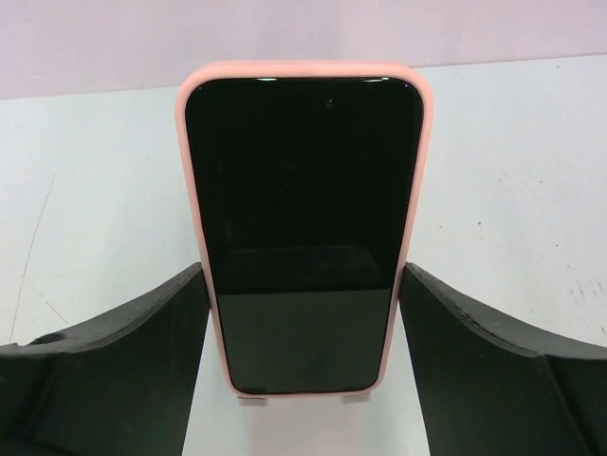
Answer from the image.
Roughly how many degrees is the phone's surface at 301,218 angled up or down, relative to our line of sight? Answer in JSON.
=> {"direction": "down", "degrees": 29}
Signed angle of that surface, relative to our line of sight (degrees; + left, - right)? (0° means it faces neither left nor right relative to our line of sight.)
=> -2
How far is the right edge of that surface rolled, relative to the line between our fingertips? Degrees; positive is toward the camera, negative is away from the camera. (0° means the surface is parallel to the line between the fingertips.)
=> -3
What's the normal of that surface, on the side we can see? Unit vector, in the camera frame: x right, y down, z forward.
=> x=0.04, y=0.51, z=-0.86
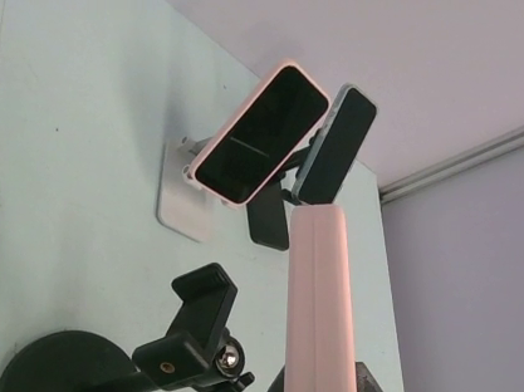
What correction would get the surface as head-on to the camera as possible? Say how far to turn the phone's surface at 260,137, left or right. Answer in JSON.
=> {"turn": "left", "degrees": 21}
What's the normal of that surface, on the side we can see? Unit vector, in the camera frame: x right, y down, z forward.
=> x=0.32, y=0.54, z=-0.78
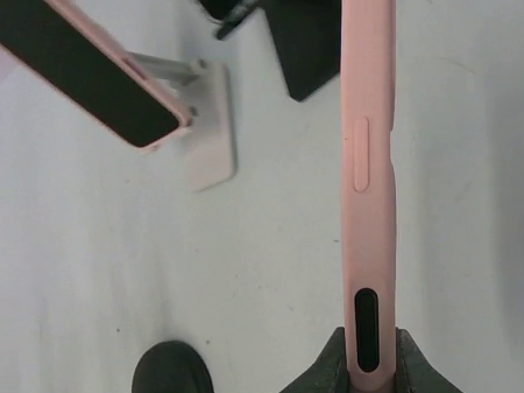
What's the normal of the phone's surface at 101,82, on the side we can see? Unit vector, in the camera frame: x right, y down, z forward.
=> x=-0.27, y=0.77, z=-0.58
